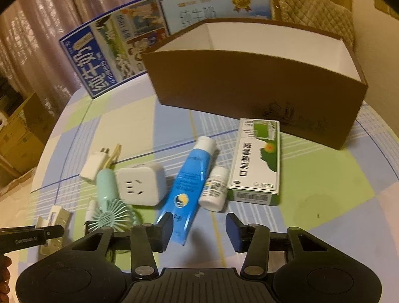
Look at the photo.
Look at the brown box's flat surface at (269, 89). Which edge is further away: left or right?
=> Left.
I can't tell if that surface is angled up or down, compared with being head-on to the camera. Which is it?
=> Down.
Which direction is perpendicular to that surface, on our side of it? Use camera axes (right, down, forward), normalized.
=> x=-0.48, y=0.74, z=-0.47
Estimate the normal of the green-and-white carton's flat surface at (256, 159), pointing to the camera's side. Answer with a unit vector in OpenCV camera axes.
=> x=-0.21, y=-0.65, z=-0.73
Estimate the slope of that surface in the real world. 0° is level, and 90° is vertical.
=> 2 deg.
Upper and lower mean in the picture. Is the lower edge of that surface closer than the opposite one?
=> Yes.
